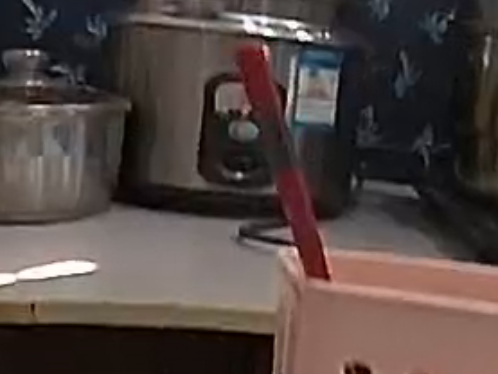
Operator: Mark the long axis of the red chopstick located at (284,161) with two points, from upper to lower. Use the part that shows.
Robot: (248,42) and (318,283)
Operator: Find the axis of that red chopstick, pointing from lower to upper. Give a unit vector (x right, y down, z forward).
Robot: (-0.25, -0.88, -0.40)
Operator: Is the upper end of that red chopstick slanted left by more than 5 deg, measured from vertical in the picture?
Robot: yes
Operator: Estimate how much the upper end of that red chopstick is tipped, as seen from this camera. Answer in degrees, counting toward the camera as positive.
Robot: 23
